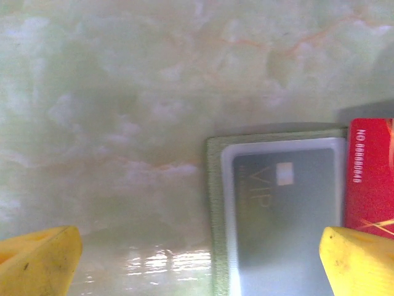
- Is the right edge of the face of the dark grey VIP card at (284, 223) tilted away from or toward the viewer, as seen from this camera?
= away from the viewer
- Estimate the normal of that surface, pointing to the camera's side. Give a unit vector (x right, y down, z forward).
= (0.09, 0.02, -1.00)
